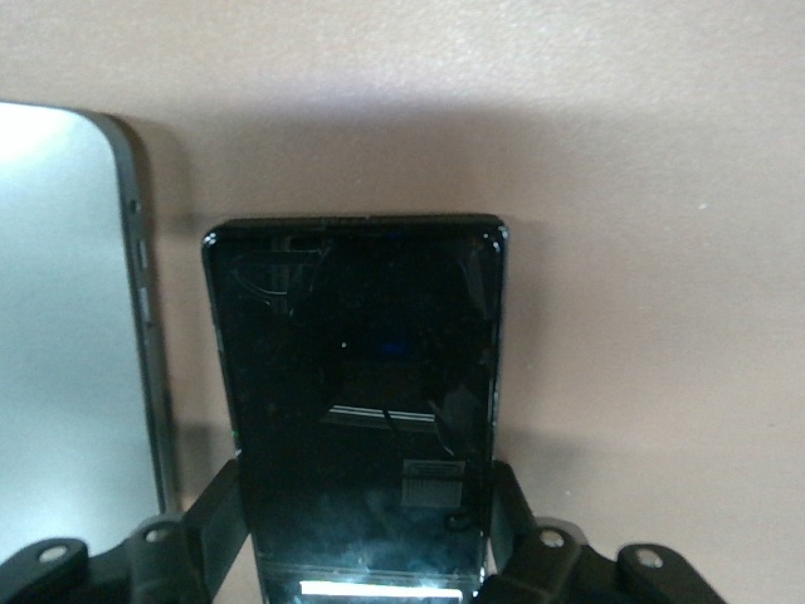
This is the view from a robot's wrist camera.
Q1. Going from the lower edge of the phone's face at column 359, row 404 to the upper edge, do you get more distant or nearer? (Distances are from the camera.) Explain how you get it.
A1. Normal (right, down, forward): [-0.04, 0.36, -0.93]
Result: nearer

